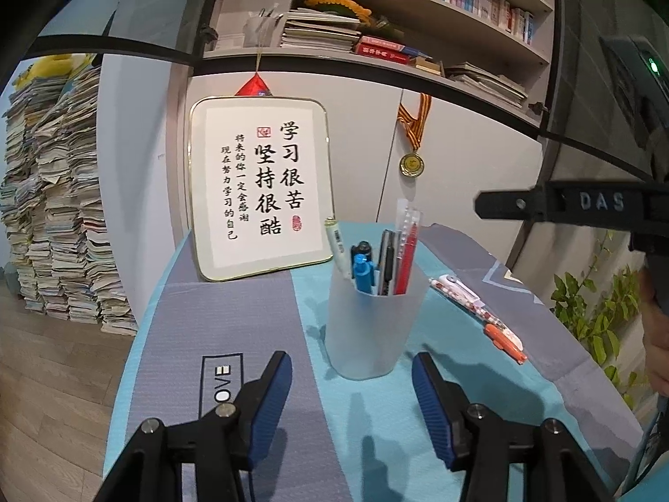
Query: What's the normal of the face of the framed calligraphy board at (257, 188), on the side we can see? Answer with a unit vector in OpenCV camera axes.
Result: (0.47, 0.04, -0.88)
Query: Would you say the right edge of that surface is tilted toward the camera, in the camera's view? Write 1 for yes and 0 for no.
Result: 0
